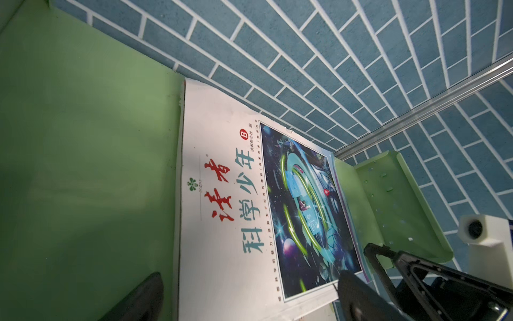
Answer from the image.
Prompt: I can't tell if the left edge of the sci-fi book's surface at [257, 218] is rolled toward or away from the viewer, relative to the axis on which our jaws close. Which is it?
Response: Toward.

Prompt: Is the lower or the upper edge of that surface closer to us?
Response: Lower.

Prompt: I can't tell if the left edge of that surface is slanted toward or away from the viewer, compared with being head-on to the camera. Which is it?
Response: Toward.

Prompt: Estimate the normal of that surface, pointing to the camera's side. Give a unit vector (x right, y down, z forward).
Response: [0.65, -0.44, -0.62]

